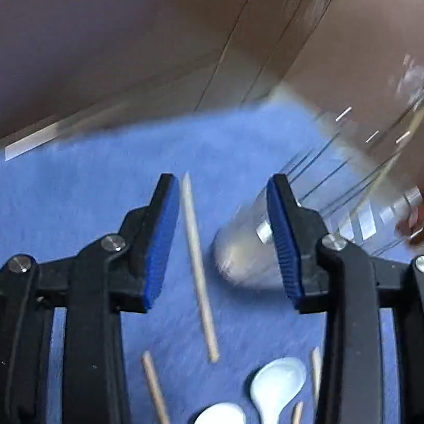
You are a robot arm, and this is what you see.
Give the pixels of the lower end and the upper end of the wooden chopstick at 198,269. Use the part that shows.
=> 215,362 and 184,173
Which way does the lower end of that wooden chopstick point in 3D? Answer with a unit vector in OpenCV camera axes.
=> [0.16, 0.90, -0.40]
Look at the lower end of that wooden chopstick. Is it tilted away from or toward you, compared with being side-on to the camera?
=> toward
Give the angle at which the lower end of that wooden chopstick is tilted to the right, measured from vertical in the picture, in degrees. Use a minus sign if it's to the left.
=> 9
